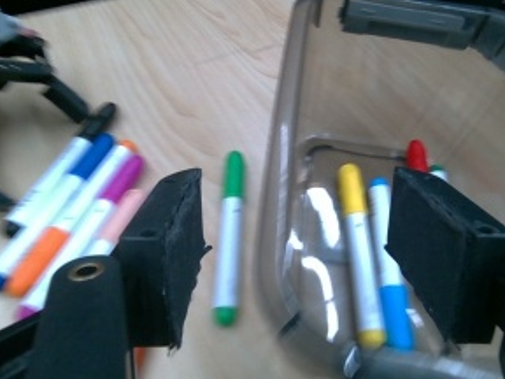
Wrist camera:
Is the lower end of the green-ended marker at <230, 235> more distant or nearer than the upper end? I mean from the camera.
nearer
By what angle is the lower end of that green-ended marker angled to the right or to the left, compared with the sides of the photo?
5 degrees to the left
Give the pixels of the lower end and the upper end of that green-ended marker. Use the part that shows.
<222, 325> and <237, 151>
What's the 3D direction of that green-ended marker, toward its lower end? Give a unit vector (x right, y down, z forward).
[-0.04, 0.84, -0.54]
